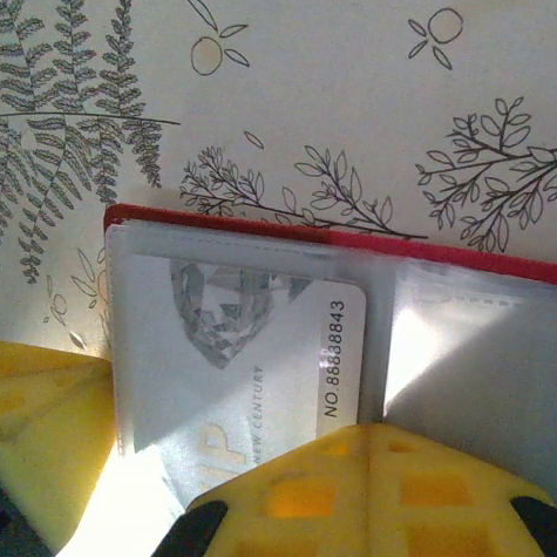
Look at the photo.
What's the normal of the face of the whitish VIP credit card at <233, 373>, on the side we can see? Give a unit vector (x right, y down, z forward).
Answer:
x=-0.46, y=0.21, z=-0.86
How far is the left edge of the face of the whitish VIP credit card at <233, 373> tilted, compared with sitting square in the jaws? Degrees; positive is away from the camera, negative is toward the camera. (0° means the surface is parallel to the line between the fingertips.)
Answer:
18
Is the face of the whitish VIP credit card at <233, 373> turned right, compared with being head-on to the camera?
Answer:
no
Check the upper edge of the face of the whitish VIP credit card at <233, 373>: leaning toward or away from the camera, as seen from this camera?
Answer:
toward
